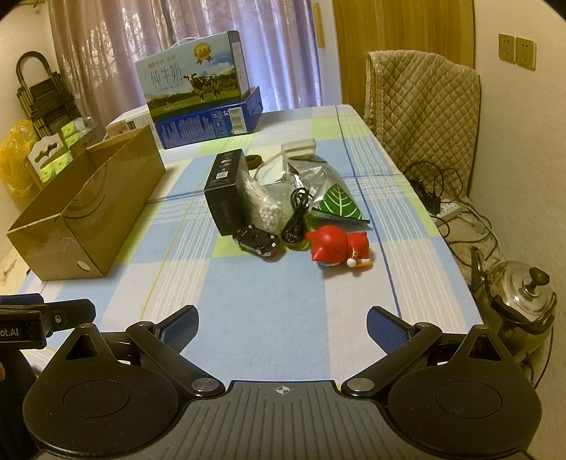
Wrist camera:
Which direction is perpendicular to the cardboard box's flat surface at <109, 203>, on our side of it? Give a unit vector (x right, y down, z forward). x=0.99, y=-0.10, z=-0.06
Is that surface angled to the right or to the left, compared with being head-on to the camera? Right
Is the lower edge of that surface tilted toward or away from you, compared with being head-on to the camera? Toward
